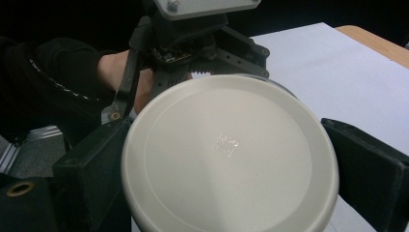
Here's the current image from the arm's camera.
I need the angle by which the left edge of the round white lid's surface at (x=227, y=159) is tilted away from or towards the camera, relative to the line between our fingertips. 0 deg
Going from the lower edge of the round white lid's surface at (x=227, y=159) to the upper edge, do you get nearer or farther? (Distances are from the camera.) Farther
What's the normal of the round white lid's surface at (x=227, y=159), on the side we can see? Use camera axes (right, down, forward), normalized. [0.01, -0.57, -0.82]
